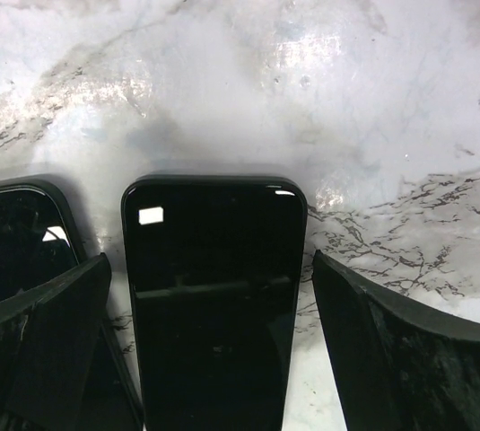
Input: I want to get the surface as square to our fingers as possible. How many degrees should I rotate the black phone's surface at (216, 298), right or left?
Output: 0°
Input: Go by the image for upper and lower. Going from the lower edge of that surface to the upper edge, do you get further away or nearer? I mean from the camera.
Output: nearer
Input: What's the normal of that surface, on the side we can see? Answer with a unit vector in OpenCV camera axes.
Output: [0.04, 0.39, -0.92]
